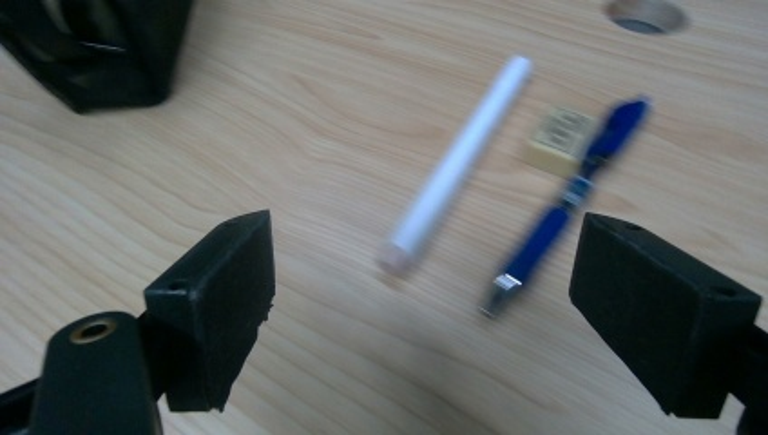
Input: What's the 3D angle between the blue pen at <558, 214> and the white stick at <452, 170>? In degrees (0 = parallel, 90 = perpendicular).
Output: 9 degrees
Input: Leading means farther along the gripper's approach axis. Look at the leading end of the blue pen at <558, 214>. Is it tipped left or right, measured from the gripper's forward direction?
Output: right
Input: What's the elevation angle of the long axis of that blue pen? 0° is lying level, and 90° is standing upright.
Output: 2 degrees
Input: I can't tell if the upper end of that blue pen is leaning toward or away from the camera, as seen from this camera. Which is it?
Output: away
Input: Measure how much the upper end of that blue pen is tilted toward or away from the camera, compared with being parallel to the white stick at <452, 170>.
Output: 2 degrees toward
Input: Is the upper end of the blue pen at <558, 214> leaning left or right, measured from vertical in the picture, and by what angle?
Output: 35 degrees right
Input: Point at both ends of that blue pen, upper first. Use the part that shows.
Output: <640, 97> and <486, 315>
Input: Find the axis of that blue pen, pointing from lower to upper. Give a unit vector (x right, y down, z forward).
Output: (0.64, -0.67, 0.38)
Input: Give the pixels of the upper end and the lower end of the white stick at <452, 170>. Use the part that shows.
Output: <524, 58> and <387, 271>
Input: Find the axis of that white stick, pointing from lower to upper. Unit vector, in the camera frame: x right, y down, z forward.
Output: (0.51, -0.72, 0.47)
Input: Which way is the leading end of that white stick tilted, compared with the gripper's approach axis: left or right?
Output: right
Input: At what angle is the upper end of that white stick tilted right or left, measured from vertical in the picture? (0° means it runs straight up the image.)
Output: 33 degrees right
